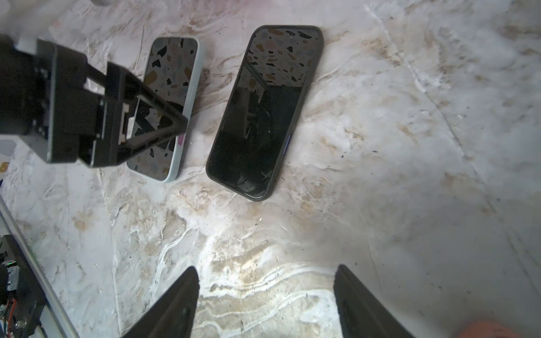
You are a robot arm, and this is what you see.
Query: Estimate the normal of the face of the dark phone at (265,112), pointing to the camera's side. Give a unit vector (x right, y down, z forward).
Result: [-0.39, -0.15, -0.91]
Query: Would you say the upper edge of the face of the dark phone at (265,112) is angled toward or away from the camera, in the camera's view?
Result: away
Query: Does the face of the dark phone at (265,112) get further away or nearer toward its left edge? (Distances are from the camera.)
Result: further away
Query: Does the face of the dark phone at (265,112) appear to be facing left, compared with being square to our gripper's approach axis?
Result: yes
